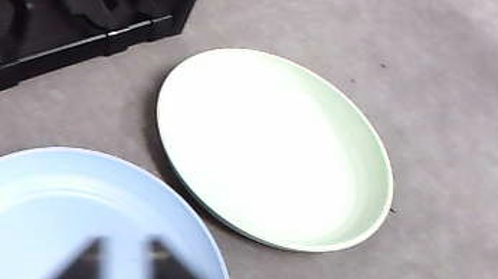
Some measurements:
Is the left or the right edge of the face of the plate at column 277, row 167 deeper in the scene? right
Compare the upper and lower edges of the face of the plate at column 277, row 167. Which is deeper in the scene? upper
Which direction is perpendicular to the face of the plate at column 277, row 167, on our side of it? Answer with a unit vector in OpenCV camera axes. (0.40, -0.61, -0.68)
